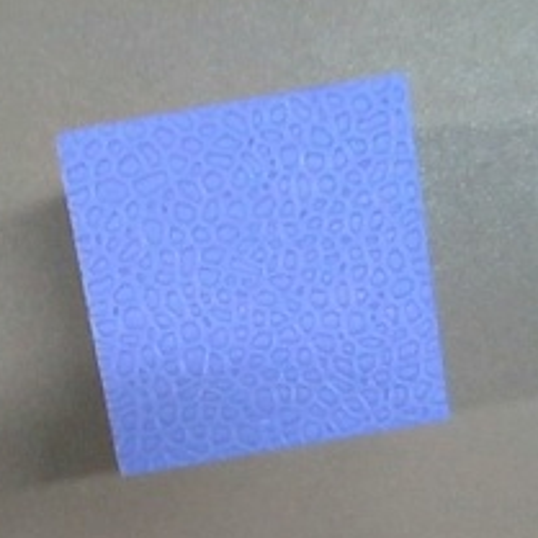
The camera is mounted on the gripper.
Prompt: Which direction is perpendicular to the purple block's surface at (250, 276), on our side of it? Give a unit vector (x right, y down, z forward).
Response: x=0.05, y=-0.01, z=-1.00

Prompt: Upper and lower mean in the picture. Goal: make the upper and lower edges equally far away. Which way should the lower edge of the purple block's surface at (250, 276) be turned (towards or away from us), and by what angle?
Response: 0°

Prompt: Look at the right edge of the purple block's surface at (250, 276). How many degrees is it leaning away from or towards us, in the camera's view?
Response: 2° away

